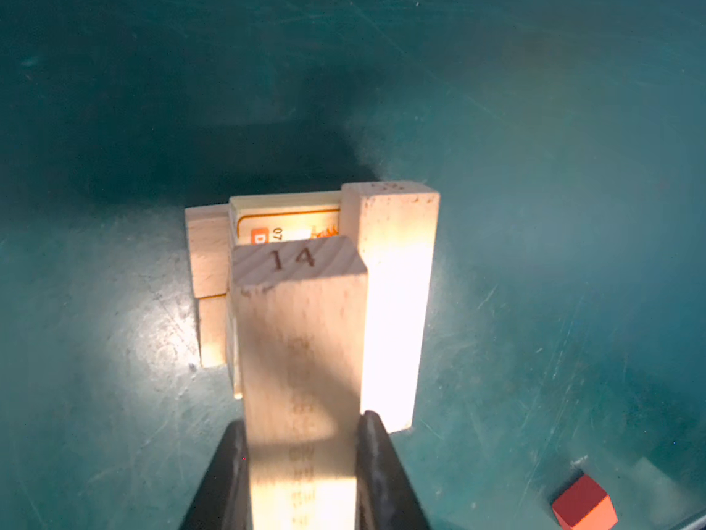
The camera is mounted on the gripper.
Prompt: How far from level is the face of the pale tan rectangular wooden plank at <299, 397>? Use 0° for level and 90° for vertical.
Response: 10 degrees

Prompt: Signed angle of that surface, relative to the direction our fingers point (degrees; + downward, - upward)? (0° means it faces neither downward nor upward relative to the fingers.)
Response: -8

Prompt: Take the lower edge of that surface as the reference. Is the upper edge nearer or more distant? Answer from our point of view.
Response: nearer

